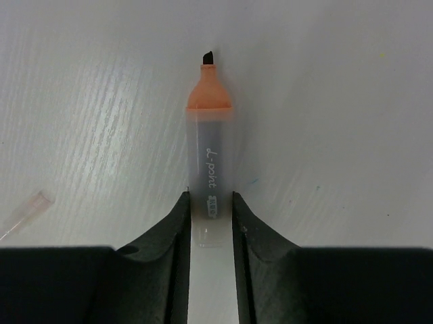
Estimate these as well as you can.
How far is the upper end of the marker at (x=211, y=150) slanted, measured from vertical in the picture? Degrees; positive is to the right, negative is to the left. 0
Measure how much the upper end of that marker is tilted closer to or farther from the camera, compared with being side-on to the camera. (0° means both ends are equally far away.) 13° closer.
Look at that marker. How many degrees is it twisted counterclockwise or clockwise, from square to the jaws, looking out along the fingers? 1° CW.
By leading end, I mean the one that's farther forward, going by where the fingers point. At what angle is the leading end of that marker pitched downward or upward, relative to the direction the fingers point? 54° up.
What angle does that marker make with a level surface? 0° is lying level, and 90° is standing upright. 4°.
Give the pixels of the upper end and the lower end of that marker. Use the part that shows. (x=211, y=51) and (x=210, y=246)
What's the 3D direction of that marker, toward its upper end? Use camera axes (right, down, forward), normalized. x=0.01, y=-0.97, z=-0.24
